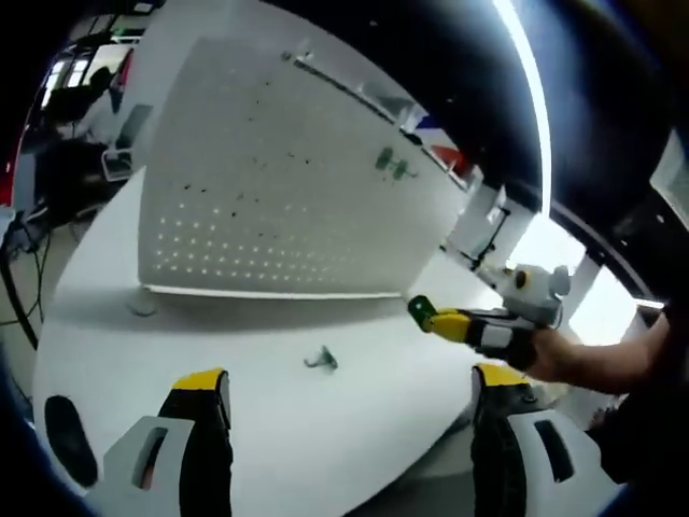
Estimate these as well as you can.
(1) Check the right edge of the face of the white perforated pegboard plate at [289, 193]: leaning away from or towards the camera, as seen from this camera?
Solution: Away
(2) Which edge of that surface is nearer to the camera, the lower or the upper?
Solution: Upper
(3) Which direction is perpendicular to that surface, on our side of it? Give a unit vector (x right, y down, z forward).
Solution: [0.50, 0.57, -0.65]
